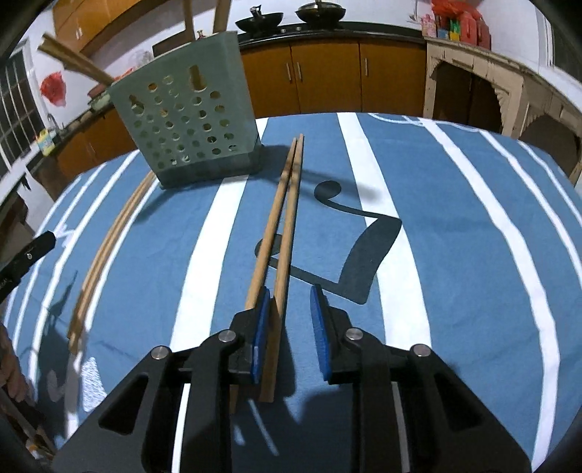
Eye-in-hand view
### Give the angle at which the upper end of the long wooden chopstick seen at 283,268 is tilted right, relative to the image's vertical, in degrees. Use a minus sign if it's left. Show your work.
Ends: upper 302,134; lower 265,402
Result: 8

